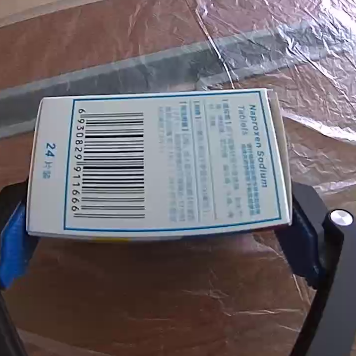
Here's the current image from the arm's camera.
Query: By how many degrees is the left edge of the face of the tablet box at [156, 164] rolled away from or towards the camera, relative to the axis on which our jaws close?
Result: 2° away
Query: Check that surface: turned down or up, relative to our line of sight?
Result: Up
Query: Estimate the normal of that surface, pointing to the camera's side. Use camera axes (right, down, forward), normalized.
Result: x=0.04, y=-0.24, z=-0.97
